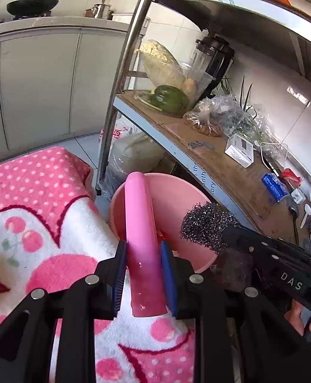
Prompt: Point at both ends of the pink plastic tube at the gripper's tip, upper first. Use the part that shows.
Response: (134, 172) and (150, 316)

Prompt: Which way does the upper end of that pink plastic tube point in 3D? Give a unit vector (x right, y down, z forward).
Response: (-0.14, -0.83, 0.53)

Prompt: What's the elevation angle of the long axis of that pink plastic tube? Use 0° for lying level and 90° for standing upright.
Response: 3°

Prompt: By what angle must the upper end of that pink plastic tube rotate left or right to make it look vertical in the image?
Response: Turn it right by 6°

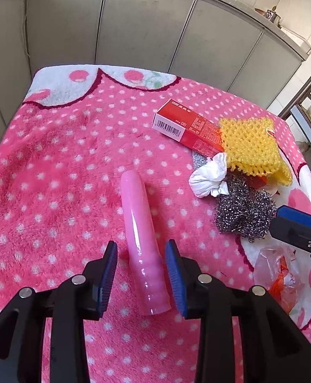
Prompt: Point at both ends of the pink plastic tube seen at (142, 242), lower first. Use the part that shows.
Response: (156, 314) and (129, 170)

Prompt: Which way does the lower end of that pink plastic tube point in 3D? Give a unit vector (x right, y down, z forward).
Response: (0.21, 0.87, -0.44)

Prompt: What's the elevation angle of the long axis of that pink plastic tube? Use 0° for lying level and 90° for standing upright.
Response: 3°

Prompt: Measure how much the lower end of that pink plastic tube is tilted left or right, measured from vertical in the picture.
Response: Right by 11°

